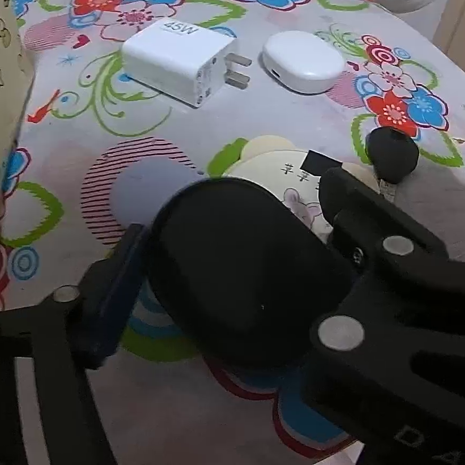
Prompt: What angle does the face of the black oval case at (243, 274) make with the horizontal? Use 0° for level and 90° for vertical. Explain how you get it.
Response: Normal (right, down, forward): [-0.27, -0.32, -0.91]
Up: [0.05, -0.43, -0.90]
Result: 19 deg

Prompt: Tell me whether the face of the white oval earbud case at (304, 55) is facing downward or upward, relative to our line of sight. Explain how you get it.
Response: Normal (right, down, forward): [0.03, -0.36, -0.93]
Result: Up

